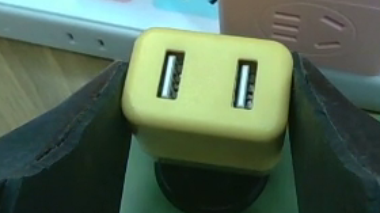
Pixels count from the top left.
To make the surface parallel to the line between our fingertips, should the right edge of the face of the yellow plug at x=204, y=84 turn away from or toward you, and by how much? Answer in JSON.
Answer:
{"turn": "toward", "degrees": 1}
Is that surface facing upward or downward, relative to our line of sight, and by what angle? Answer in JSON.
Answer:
{"direction": "up", "degrees": 18}
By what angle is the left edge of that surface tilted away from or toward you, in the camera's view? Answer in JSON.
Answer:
{"direction": "away", "degrees": 3}
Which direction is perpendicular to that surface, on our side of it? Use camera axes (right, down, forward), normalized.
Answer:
[-0.07, -0.27, -0.96]
